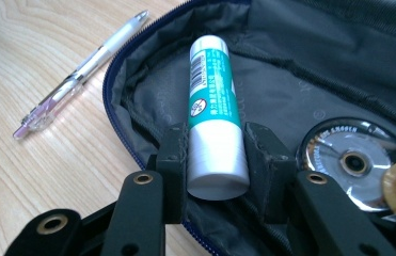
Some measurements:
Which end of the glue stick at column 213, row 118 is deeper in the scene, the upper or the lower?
Upper
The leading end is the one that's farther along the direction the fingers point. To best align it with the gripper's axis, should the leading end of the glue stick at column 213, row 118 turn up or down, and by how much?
Turn it down by 36 degrees
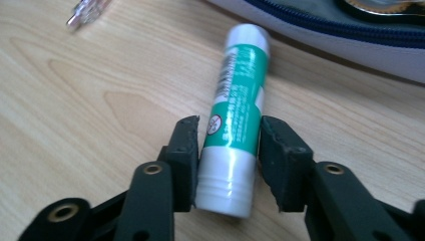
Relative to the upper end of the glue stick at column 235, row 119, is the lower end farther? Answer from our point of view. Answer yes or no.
No
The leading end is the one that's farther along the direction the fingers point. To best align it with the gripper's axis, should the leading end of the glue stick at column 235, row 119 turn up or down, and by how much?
Turn it down by 49 degrees
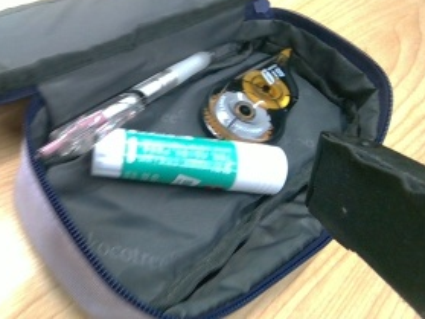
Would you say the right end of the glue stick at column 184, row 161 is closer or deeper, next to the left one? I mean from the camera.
Deeper
